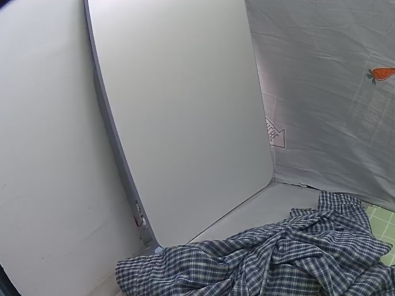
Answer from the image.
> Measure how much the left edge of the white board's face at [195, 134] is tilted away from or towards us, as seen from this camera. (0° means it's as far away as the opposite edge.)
towards by 40°
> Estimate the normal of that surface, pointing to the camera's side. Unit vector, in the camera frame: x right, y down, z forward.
x=0.64, y=-0.03, z=-0.77
